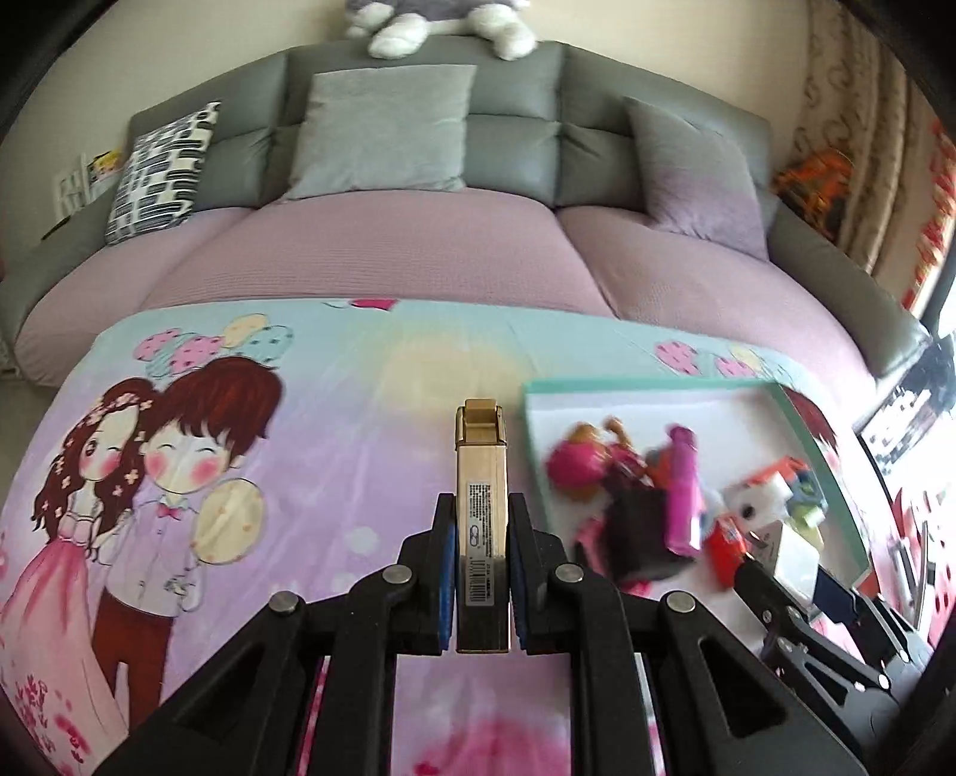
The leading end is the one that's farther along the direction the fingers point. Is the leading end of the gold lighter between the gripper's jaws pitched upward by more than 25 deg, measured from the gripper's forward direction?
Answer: yes
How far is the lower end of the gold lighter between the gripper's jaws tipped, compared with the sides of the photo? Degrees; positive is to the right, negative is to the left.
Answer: 2
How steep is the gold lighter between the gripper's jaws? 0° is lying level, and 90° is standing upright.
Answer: 14 deg
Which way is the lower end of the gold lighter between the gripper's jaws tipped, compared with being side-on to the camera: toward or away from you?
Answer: toward
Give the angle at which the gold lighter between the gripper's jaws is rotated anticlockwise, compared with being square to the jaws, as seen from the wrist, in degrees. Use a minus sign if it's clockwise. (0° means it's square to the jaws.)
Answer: 2
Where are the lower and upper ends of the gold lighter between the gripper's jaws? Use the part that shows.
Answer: (486,652) and (476,399)
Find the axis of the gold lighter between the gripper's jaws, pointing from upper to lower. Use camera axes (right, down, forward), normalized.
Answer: x=0.03, y=0.87, z=-0.50
